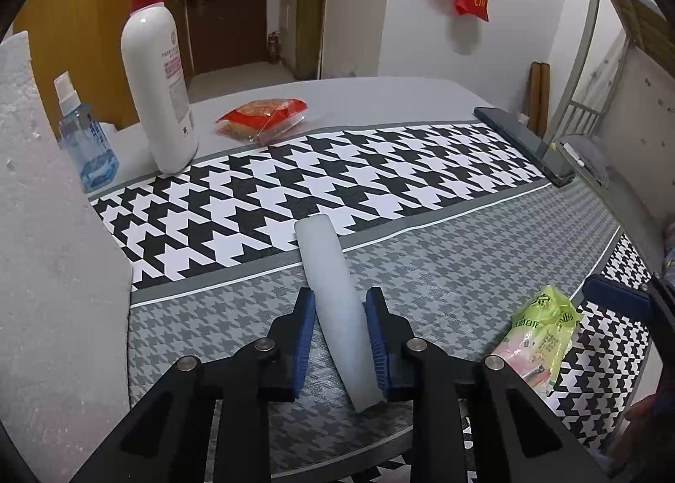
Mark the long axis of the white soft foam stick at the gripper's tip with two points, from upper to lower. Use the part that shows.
column 311, row 215 and column 370, row 408
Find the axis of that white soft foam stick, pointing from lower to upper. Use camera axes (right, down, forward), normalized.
x=-0.27, y=-0.81, z=0.52
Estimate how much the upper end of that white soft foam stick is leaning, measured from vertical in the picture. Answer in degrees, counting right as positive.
-17
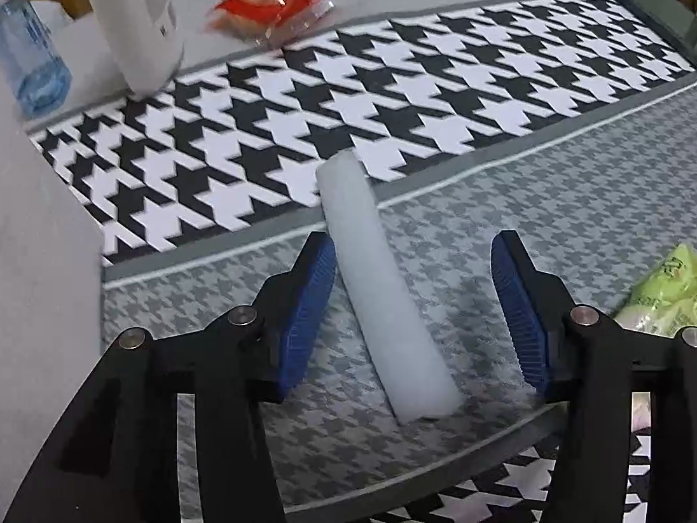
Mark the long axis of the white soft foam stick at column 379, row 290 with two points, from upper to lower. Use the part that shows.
column 331, row 155 and column 433, row 420
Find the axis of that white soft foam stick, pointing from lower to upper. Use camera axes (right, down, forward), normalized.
x=-0.28, y=-0.87, z=0.40
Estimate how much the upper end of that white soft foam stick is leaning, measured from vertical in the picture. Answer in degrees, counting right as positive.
-21
